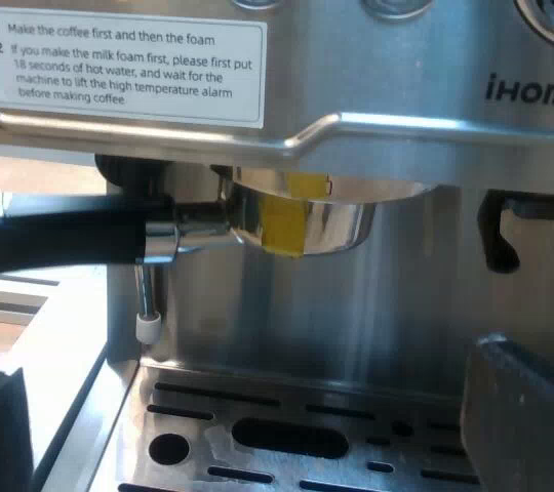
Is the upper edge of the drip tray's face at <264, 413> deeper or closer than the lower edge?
deeper
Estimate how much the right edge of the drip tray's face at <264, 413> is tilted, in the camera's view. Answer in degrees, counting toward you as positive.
-5
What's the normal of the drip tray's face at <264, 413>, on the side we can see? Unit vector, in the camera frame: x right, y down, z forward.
(0.06, -0.88, -0.47)
